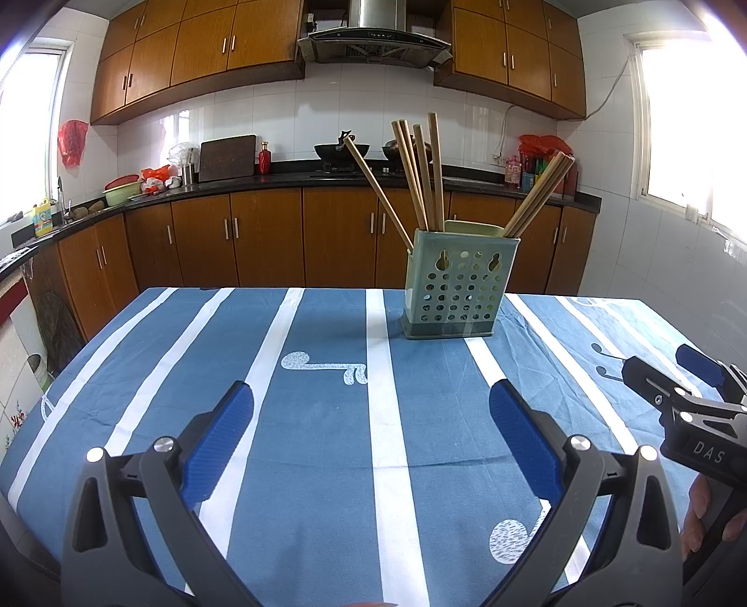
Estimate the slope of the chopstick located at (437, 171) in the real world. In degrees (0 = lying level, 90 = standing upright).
64°.

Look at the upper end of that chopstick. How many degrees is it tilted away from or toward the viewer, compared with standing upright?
25° toward the viewer.

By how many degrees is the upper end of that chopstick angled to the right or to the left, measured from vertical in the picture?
4° to the left.

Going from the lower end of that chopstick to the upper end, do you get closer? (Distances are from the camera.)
Yes.

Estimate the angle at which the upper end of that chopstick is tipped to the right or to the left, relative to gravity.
8° to the left.

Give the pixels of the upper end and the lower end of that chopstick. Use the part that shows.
(432, 112) and (440, 231)

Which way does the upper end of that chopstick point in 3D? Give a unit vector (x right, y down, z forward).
x=-0.18, y=-0.62, z=-0.76

